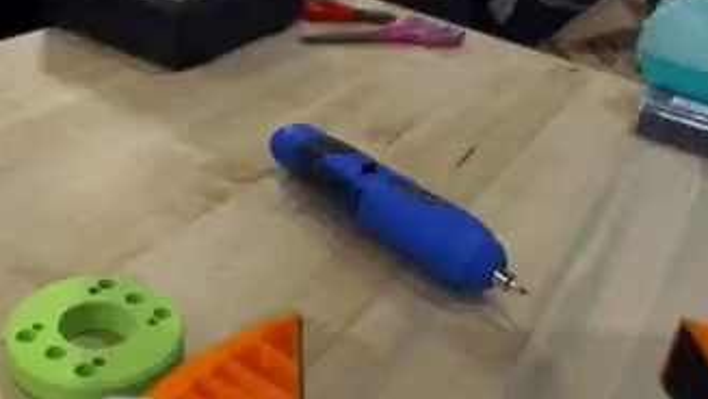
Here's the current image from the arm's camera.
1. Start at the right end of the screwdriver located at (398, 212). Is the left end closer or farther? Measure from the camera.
Farther.
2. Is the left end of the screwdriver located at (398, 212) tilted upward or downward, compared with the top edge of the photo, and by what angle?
Up by 34°.
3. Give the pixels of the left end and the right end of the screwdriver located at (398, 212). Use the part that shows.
(276, 129) and (521, 296)
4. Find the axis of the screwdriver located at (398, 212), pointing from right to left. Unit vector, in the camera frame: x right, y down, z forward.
(-0.66, -0.46, 0.59)
